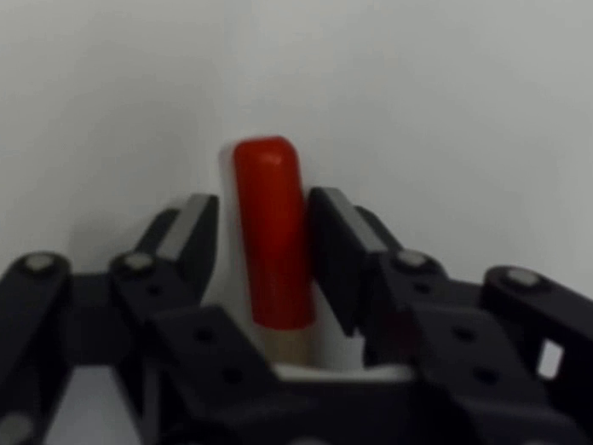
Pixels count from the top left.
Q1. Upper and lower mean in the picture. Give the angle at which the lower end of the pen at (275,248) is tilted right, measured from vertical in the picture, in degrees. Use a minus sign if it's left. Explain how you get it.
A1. Ends: lower (289,367); upper (261,137)
Result: 7

